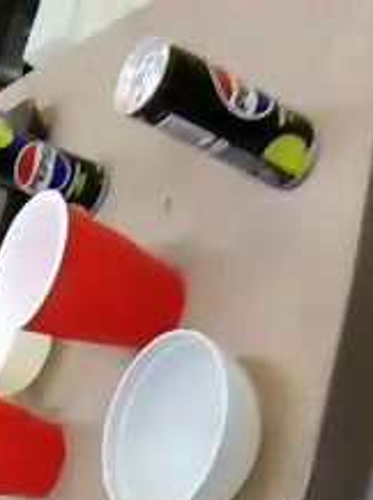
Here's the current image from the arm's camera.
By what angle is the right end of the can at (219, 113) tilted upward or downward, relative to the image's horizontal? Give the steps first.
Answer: Ends: right (312, 166); left (124, 65)
Result: 28° down
